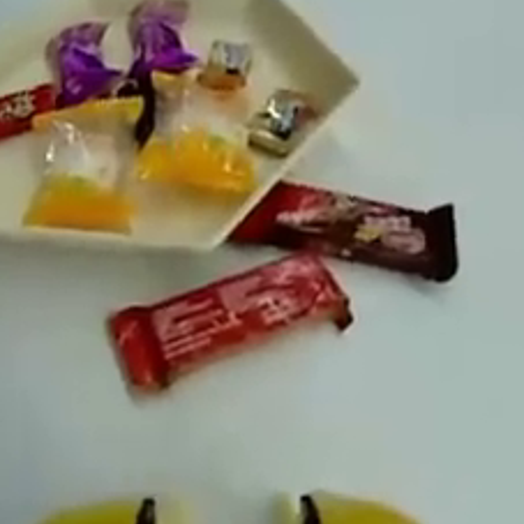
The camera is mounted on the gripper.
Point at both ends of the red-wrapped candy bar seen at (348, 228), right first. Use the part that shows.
(461, 250) and (233, 210)
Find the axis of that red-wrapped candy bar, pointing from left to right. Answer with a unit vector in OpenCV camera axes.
[0.99, 0.16, -0.04]
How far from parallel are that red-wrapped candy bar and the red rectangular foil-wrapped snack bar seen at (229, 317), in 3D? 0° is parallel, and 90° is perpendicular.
35 degrees
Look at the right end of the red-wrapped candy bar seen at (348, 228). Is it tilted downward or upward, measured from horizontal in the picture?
Downward
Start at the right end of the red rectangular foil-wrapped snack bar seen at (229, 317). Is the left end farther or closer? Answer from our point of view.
Closer
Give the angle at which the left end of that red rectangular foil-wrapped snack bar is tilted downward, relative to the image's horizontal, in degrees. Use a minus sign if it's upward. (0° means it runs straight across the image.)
22
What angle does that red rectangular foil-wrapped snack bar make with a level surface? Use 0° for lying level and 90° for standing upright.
1 degree
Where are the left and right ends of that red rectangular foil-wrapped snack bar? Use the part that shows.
(119, 360) and (338, 271)
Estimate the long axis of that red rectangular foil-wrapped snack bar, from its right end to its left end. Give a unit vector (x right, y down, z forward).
[-0.90, 0.36, -0.24]
